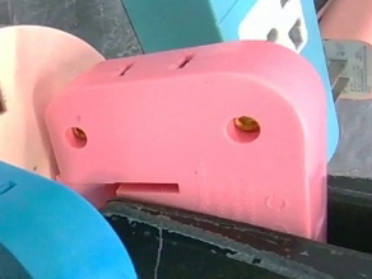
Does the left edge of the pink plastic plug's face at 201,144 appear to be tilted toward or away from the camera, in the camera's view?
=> Away
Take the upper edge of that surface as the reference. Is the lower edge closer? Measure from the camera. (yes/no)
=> No
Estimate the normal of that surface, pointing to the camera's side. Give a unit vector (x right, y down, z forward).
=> x=-0.30, y=0.46, z=-0.84
